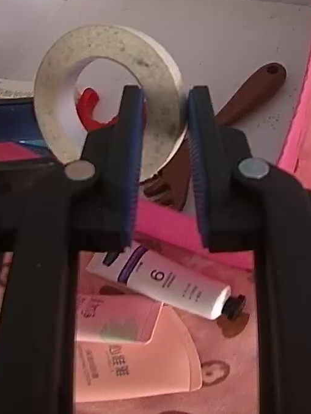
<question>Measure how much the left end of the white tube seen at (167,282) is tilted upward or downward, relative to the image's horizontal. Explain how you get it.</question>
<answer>Ends: left (96,250); right (242,307)
Result: upward by 21°</answer>
